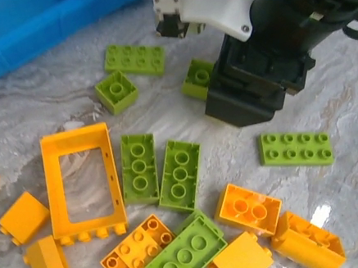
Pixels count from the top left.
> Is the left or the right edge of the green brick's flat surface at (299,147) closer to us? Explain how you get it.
Normal (right, down, forward): x=0.15, y=-0.42, z=-0.90
Result: the left edge
